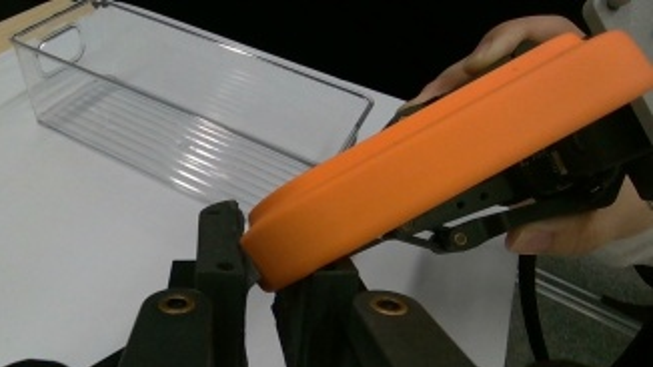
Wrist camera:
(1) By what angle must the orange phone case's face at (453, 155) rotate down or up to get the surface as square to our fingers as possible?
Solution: Turn it down by 20°
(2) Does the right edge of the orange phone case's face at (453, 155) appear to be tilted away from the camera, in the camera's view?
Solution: Yes
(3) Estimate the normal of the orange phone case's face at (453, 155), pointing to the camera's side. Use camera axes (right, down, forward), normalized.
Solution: x=0.10, y=-0.17, z=-0.98
